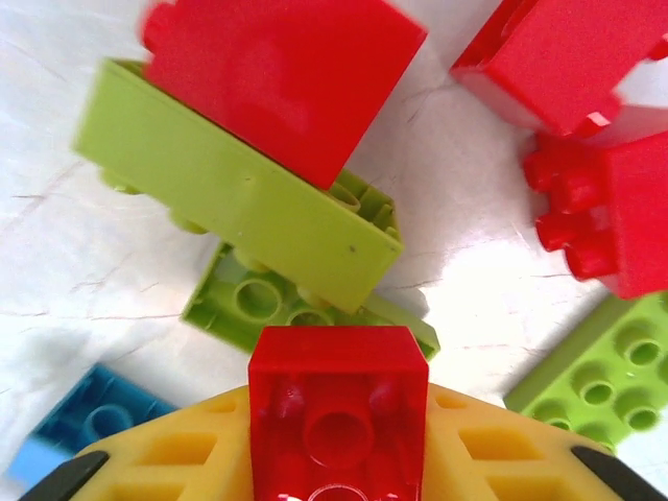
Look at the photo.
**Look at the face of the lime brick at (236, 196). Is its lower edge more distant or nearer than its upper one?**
More distant

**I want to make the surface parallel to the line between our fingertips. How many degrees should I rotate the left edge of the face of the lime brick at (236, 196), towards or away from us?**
Turn it 4° towards us

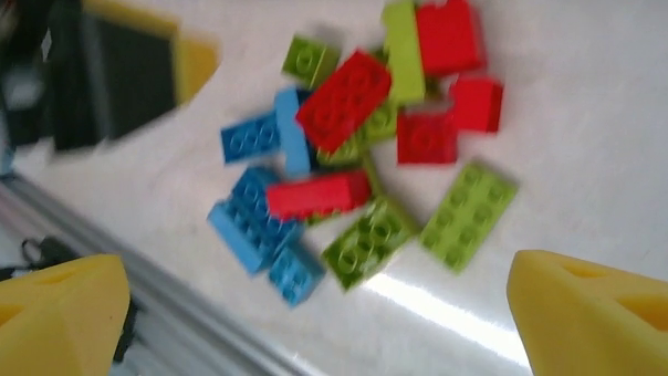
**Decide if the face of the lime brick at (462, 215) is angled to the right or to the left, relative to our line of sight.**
Left

